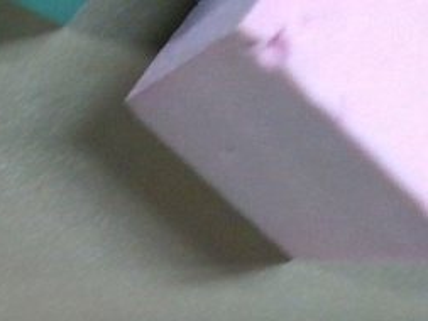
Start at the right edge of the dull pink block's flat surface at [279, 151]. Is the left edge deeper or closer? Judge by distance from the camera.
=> Deeper.
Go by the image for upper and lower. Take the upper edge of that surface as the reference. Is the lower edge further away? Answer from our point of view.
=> Yes.
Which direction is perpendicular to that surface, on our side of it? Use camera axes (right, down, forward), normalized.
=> x=-0.59, y=0.74, z=-0.33
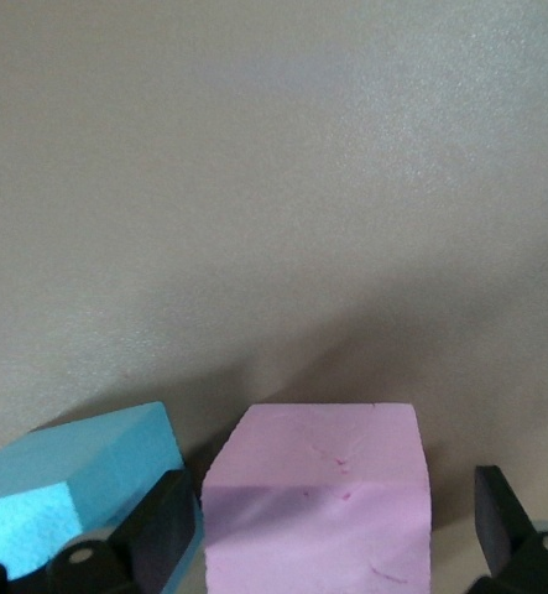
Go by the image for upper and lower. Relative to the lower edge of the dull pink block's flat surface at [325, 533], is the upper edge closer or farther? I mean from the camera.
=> Closer.
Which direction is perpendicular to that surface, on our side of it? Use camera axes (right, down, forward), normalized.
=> x=-0.19, y=0.12, z=-0.98
